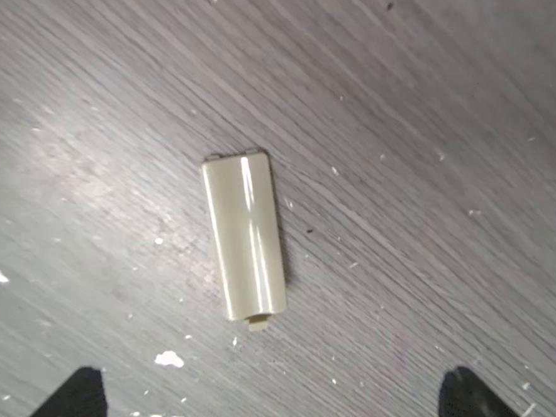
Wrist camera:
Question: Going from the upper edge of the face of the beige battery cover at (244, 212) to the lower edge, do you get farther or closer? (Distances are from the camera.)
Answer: Farther.

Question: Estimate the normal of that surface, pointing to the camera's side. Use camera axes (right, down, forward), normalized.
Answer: x=0.03, y=0.38, z=-0.92

